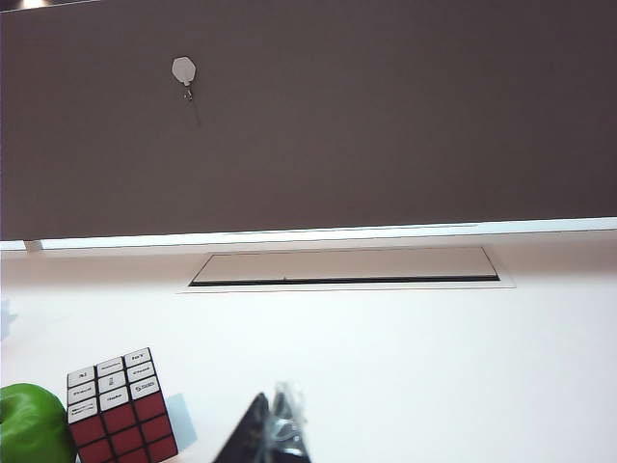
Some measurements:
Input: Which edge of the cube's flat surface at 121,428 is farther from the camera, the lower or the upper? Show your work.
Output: Normal (right, down, forward): (0.43, 0.30, -0.85)
Result: lower
